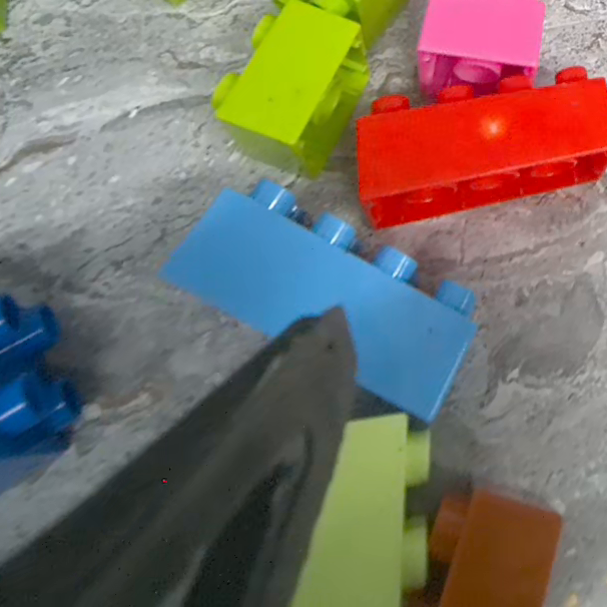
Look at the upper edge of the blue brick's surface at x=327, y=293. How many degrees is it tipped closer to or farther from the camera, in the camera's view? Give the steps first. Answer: Normal (right, down, forward): x=-0.18, y=-0.10, z=-0.98
Result: 6° farther from the camera.
